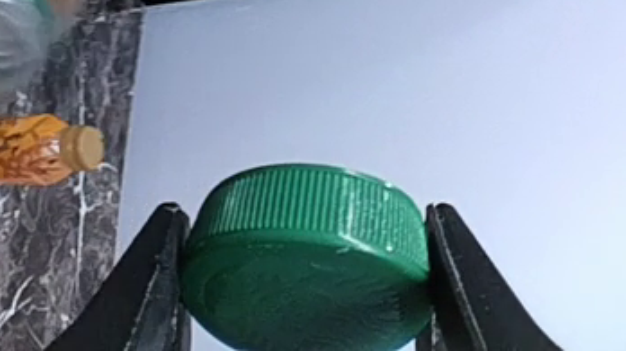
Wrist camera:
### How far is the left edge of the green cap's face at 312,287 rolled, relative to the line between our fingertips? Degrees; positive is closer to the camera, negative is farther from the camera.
-5

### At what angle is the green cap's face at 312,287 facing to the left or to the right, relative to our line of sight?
8° left.

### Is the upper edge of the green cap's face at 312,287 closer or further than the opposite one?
Closer.

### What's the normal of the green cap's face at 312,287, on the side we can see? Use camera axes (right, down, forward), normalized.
x=-0.08, y=0.69, z=-0.72

